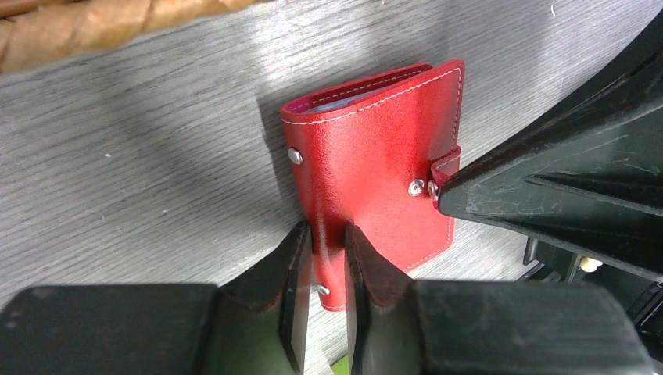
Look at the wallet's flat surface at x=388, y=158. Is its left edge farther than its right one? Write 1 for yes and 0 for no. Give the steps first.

Normal (right, down, forward): (0.49, 0.44, -0.75)
Result: 0

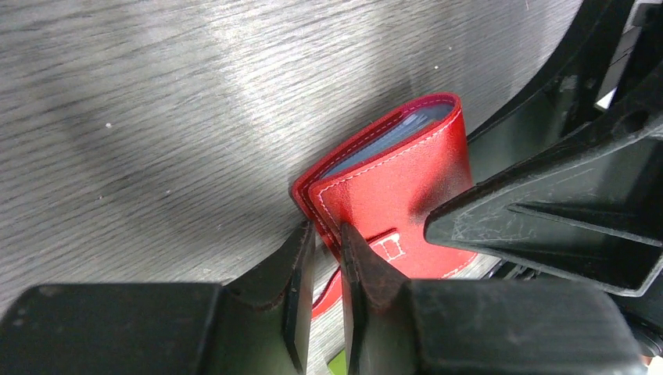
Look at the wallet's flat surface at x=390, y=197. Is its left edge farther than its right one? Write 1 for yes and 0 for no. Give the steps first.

Normal (right, down, forward): (0.28, 0.53, -0.80)
Result: 0

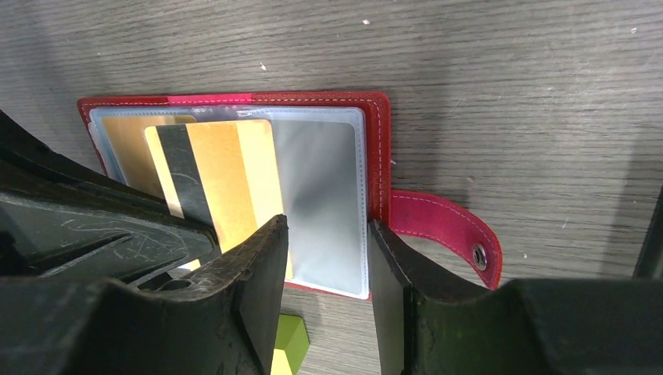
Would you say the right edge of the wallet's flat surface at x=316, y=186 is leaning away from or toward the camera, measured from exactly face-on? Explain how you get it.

Normal (right, down, forward): (-0.34, 0.42, -0.84)
Result: toward the camera

